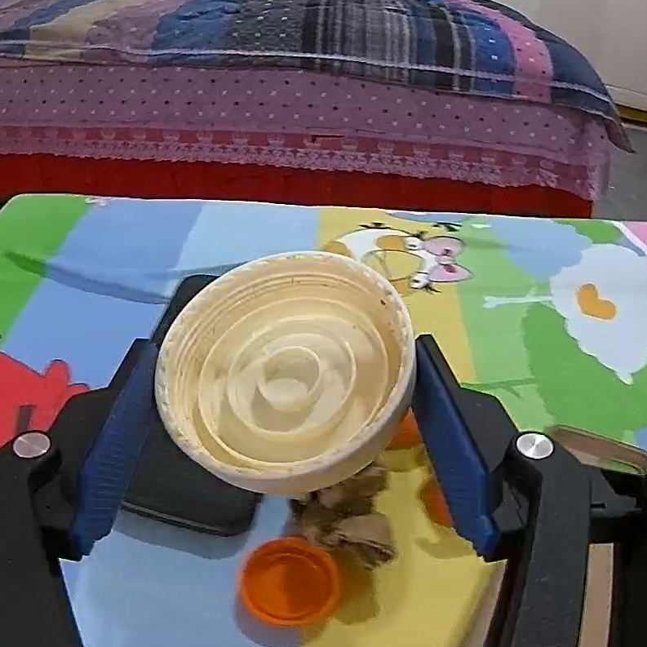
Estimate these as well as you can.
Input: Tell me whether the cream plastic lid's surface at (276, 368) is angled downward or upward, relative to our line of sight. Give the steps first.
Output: Normal (right, down, forward): [-0.18, -0.49, -0.85]
Result: upward
